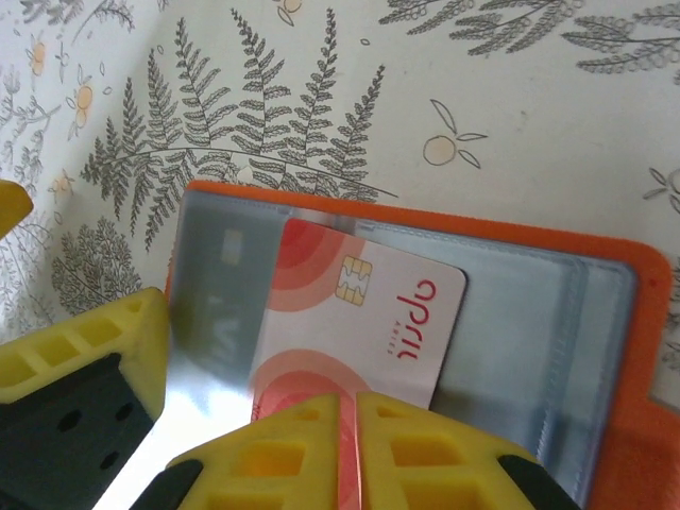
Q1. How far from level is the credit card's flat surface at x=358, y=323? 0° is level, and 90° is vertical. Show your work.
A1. Normal (right, down, forward): (-0.51, -0.02, -0.86)
Up: (-0.52, -0.03, -0.85)
Result: 1 deg

